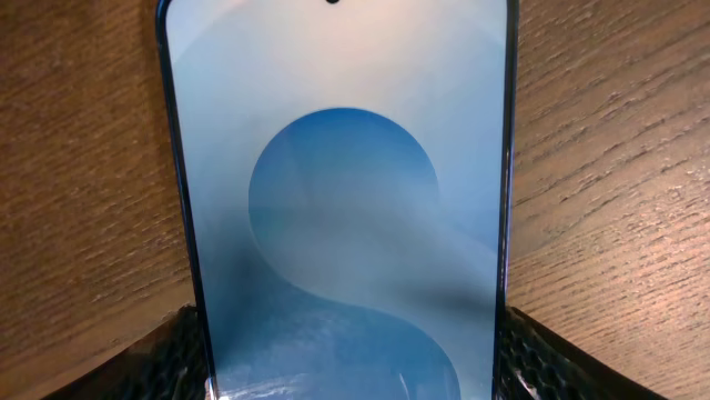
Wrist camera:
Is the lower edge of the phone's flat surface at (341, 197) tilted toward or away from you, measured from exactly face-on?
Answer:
Away
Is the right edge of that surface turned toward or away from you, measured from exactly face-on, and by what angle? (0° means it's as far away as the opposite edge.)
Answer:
Toward by 2°
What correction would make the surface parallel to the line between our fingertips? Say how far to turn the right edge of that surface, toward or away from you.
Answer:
0°
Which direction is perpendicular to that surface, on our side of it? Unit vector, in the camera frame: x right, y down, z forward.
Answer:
(0.00, 0.19, -0.98)
